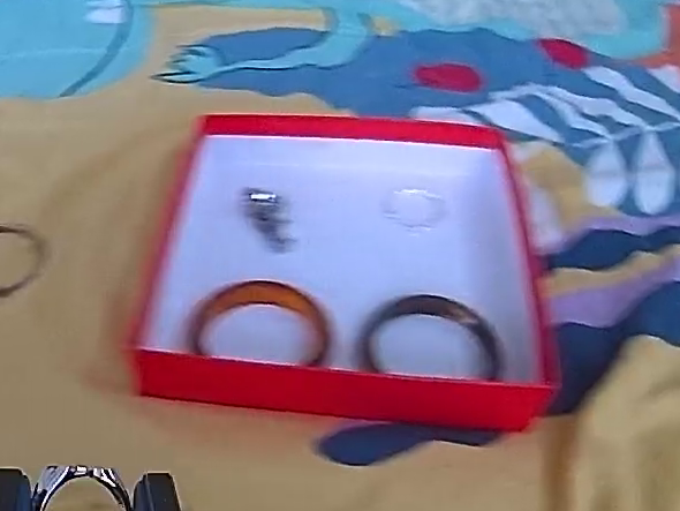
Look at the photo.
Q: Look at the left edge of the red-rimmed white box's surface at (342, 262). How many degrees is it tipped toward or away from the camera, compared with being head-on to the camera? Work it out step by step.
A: Normal (right, down, forward): (0.08, -0.73, -0.68)
Result: 7 degrees toward
